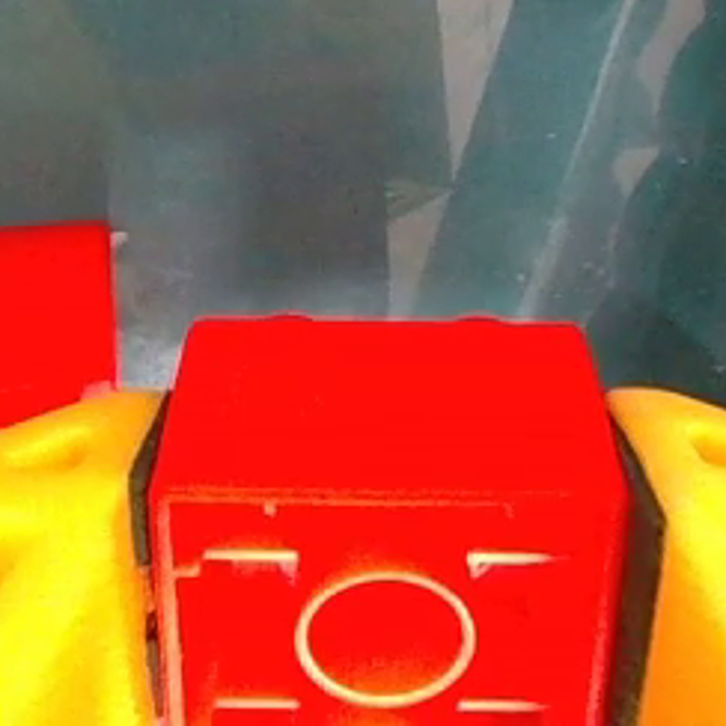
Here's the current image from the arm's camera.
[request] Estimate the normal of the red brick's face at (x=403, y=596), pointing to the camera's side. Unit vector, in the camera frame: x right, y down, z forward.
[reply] [0.00, 0.48, -0.88]
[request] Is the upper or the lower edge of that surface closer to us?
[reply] The upper edge
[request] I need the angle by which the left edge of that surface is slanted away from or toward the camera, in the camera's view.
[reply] Toward the camera by 2 degrees
